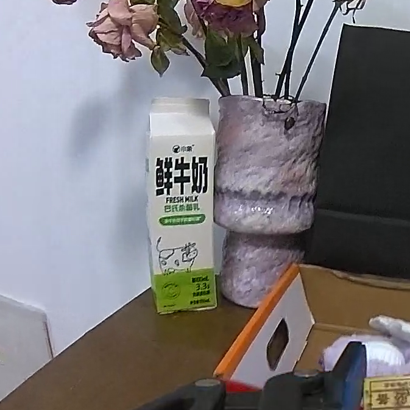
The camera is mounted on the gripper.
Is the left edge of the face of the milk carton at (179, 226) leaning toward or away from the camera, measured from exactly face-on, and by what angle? Toward by 8°
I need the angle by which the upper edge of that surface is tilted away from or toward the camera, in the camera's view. Toward by 13°
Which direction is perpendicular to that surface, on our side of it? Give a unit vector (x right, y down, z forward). [0.18, 0.19, -0.97]
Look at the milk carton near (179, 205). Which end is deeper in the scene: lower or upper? Lower
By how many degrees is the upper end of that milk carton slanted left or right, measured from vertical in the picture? 0°
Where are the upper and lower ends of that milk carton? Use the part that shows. (183, 98) and (183, 312)
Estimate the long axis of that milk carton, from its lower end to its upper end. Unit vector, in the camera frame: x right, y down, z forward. [0.00, -0.98, -0.17]
